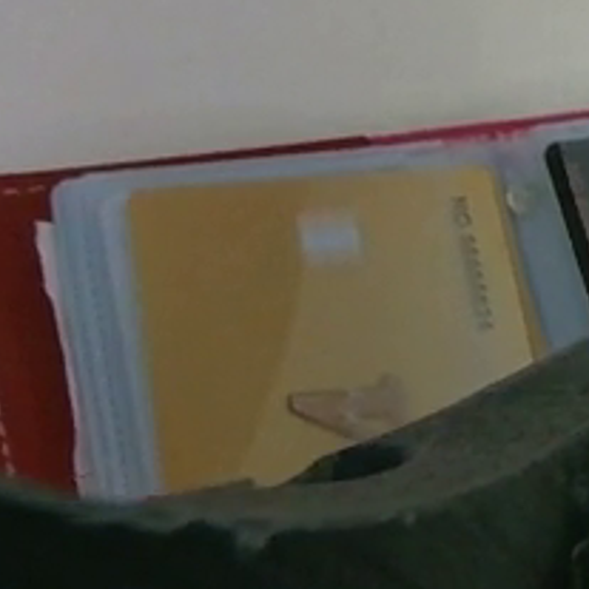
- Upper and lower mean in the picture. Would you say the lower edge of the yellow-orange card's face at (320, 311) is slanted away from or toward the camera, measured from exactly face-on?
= Toward
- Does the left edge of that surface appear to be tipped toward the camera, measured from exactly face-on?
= Yes
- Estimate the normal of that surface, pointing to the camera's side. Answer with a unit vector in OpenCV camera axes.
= [0.22, -0.33, -0.92]
